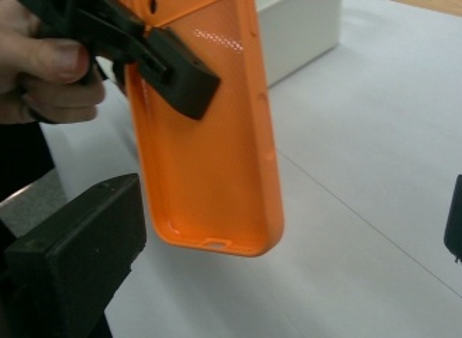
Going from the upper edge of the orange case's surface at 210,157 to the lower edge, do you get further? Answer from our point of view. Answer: Yes
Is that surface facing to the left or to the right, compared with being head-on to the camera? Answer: Left
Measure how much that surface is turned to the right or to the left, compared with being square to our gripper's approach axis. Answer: 28° left
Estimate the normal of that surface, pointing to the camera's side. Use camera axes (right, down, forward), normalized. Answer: x=-0.56, y=0.20, z=-0.81
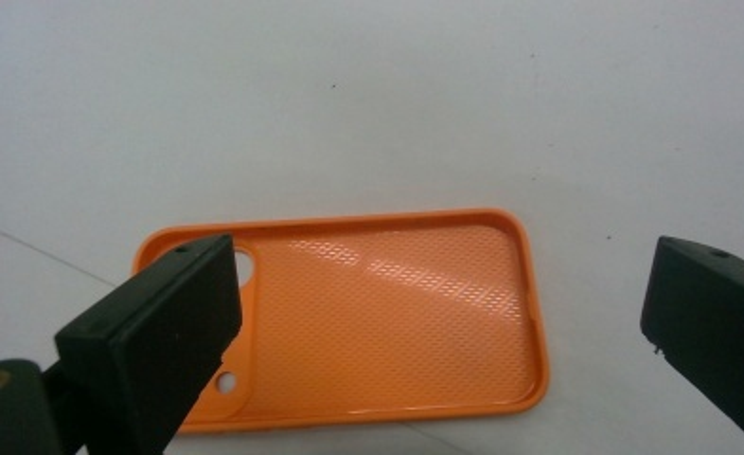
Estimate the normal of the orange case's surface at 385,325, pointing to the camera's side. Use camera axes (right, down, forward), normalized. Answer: x=-0.10, y=-0.33, z=-0.94
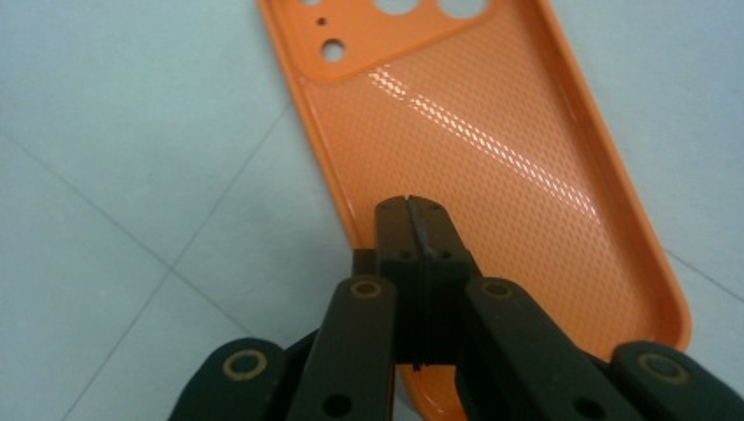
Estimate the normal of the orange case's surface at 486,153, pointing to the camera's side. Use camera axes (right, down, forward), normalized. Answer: x=-0.11, y=-0.05, z=-0.99
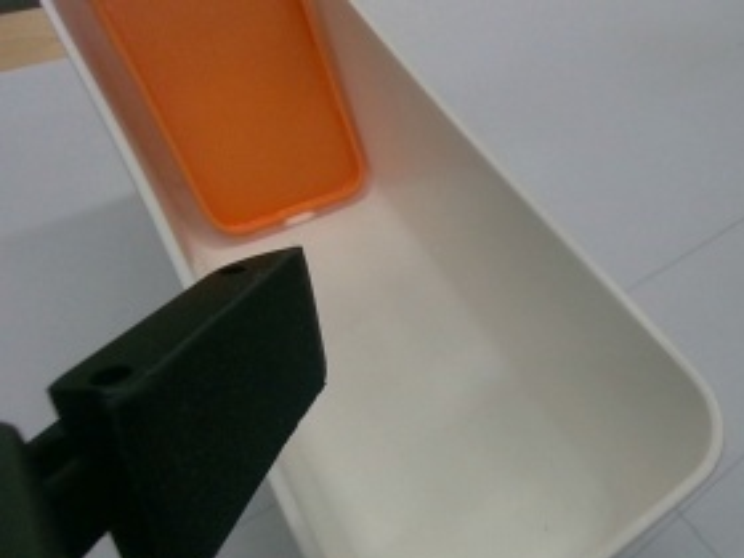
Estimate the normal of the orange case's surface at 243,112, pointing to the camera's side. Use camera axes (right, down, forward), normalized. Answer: x=0.29, y=0.31, z=-0.90
